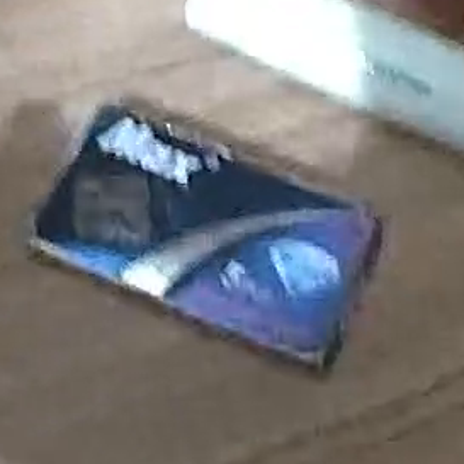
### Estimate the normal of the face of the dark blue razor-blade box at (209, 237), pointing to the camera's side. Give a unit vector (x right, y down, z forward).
(0.09, -0.38, -0.92)

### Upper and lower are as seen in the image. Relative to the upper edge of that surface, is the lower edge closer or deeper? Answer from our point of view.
closer

